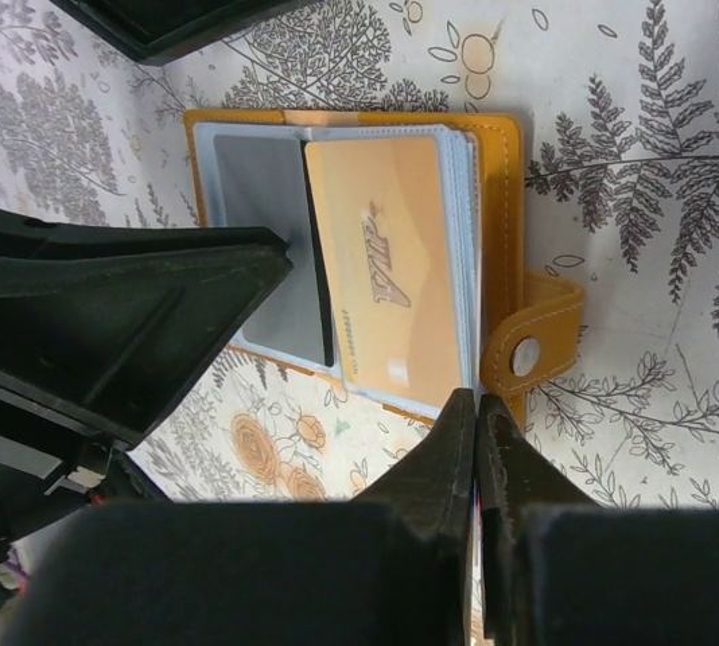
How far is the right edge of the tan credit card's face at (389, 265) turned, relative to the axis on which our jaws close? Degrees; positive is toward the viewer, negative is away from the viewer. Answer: 34
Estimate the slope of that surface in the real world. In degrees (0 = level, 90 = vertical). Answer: 2°.
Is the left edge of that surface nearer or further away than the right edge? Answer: Further away.
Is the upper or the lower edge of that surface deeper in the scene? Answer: Lower.
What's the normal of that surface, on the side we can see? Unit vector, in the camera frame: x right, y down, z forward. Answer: (-0.71, 0.32, -0.63)
